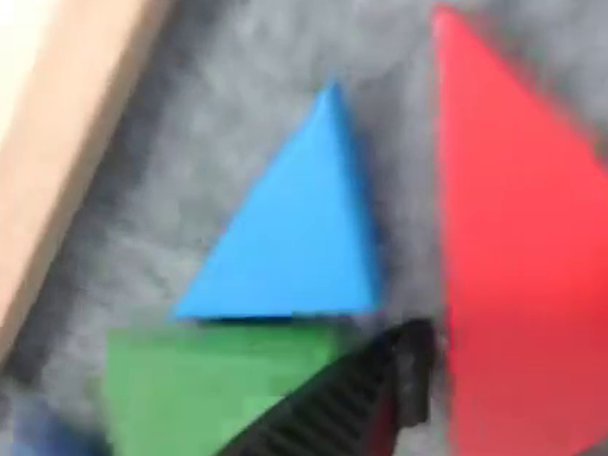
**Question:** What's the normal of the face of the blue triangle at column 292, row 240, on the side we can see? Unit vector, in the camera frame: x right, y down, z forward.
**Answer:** (-0.30, 0.40, -0.87)

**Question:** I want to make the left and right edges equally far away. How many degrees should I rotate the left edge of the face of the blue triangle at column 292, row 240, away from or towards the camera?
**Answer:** turn it 20° towards the camera

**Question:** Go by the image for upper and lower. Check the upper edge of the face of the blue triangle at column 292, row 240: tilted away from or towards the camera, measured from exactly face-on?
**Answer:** towards the camera

